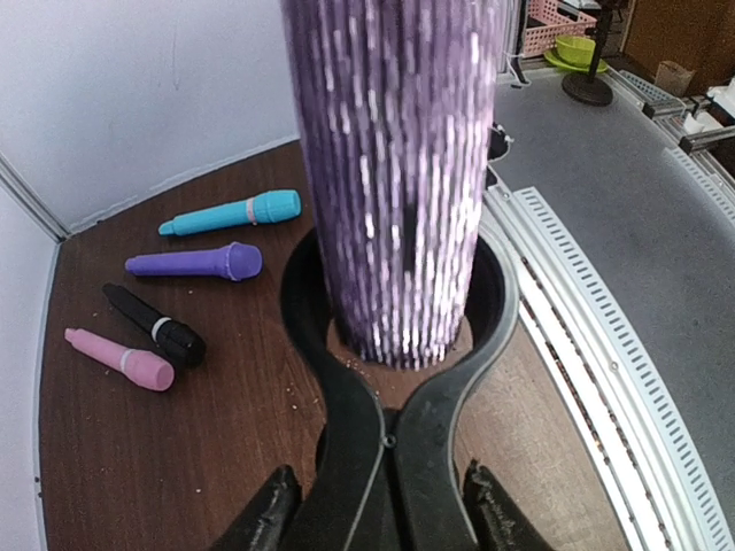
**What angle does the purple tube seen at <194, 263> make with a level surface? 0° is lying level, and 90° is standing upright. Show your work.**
Ends: right <262, 261>; left <125, 266>
Axis, left to right (right, down, forward): [0.97, -0.01, -0.22]
Up: [-0.13, -0.53, -0.84]
Result: 4 deg

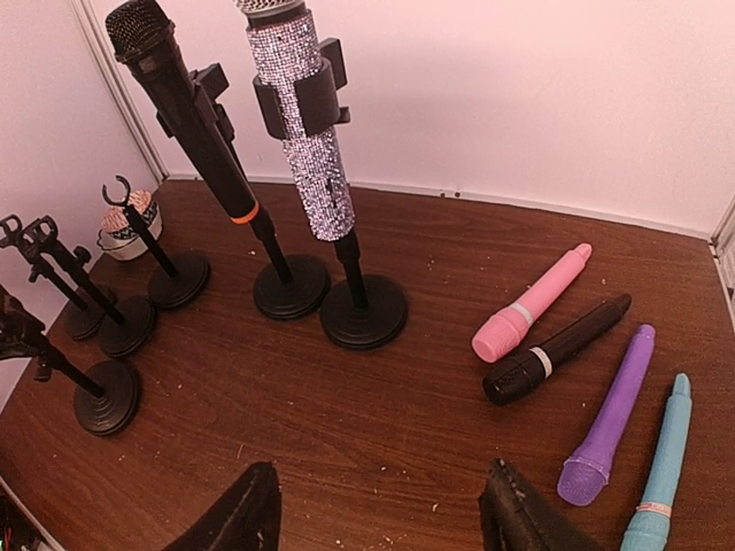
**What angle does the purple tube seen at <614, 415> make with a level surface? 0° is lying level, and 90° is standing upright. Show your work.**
Ends: upper <648, 325>; lower <571, 502>
Axis, lower to upper (right, down, forward): [0.67, -0.56, 0.48]
Up: [-0.14, -0.64, -0.76]
Result: 6 deg

